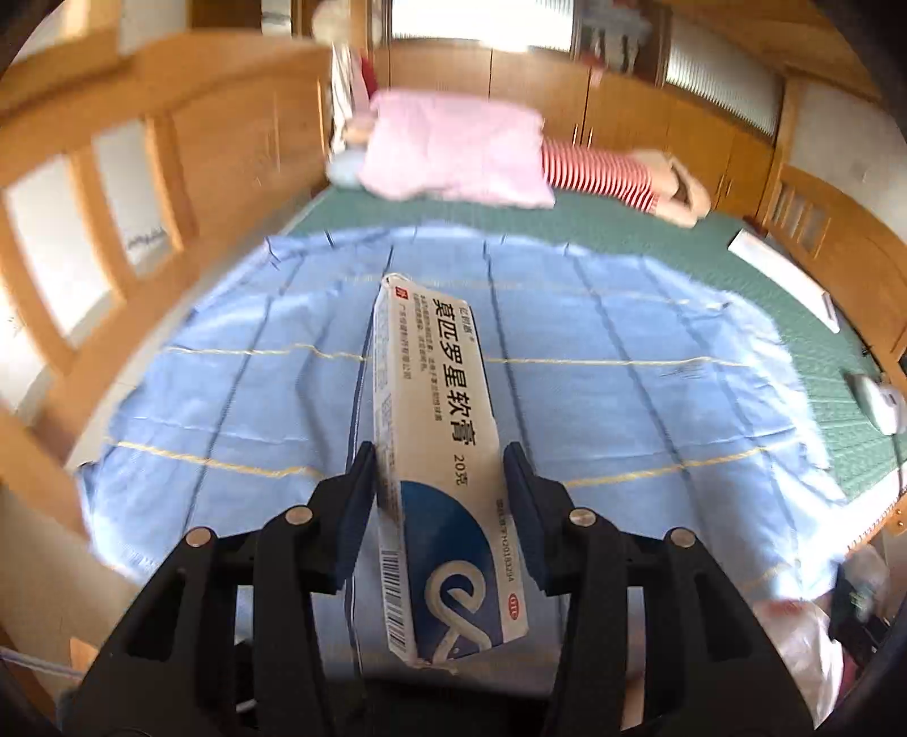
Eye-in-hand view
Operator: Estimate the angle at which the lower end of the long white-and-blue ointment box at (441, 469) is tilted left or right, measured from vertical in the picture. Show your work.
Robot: Ends: lower (459, 662); upper (425, 271)
Result: 5 degrees right.
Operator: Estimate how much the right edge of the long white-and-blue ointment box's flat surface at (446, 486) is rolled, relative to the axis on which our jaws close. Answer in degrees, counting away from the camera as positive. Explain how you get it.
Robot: Normal (right, down, forward): (0.43, -0.53, -0.73)
Line between the fingertips: (1.00, 0.01, 0.05)
Result: 23
